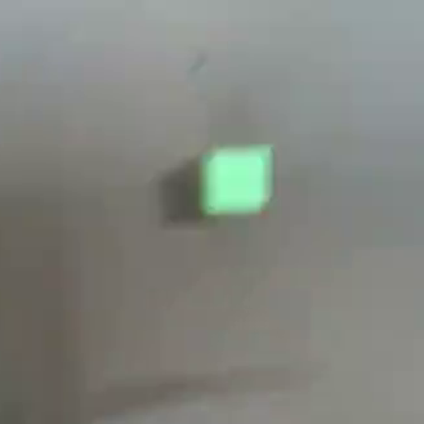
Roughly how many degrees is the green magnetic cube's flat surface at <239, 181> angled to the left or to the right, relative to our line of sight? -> Right by 13°
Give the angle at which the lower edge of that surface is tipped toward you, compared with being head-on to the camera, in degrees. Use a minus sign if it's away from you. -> -3
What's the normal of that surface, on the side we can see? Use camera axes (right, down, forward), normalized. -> [0.17, 0.10, -0.98]
